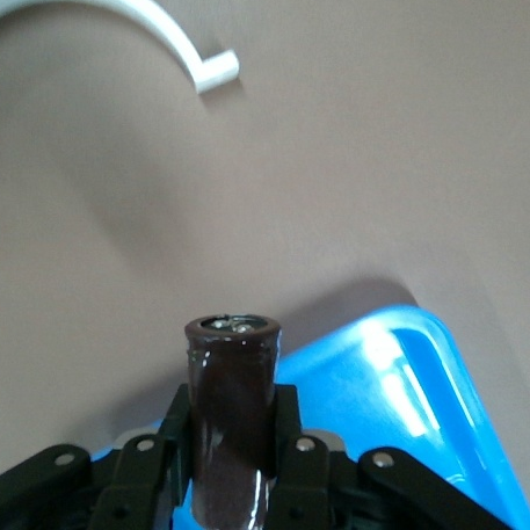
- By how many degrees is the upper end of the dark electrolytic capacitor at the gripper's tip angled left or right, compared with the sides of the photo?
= Right by 3 degrees
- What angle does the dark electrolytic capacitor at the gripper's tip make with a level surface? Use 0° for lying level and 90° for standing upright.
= 9 degrees
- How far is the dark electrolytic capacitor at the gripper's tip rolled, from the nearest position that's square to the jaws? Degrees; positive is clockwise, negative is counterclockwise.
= 5
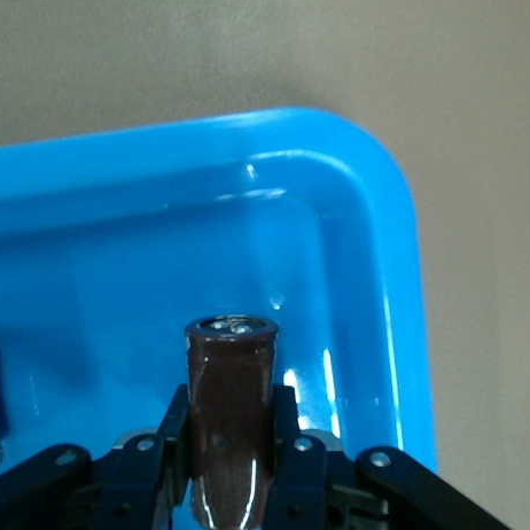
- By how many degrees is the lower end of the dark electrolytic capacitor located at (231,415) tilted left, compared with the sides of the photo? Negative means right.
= -2
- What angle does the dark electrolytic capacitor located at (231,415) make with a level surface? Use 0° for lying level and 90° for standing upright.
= 3 degrees
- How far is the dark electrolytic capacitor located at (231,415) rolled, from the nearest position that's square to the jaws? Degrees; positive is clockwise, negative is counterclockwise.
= 0
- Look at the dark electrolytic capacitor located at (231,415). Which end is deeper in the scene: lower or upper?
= Lower
